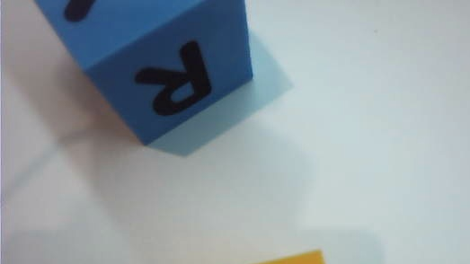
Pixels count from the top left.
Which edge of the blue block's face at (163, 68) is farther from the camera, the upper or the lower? the lower edge
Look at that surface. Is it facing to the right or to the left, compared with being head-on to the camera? right
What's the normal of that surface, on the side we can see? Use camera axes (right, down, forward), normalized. (0.52, 0.74, -0.42)
